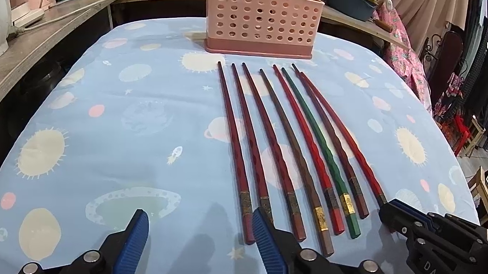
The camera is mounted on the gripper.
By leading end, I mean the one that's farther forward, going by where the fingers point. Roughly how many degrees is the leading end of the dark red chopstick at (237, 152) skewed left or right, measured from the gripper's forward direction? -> left by 2 degrees
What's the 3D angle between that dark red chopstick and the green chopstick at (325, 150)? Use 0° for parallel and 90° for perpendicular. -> 0 degrees
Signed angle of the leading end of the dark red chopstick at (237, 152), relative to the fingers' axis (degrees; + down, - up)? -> -36
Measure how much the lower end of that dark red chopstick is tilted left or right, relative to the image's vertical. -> right by 10 degrees
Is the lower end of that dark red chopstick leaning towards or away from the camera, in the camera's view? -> towards
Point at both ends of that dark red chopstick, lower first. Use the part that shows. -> (251, 244) and (218, 62)
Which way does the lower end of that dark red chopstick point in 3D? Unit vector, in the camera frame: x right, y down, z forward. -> [0.16, 0.73, -0.66]
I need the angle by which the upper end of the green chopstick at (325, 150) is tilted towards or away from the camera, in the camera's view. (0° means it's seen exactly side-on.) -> away by 38 degrees
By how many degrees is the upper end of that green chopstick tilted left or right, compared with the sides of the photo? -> left by 24 degrees
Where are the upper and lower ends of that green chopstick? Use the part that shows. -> (281, 68) and (357, 237)
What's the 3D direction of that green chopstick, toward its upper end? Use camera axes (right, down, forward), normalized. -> [-0.16, -0.73, 0.66]
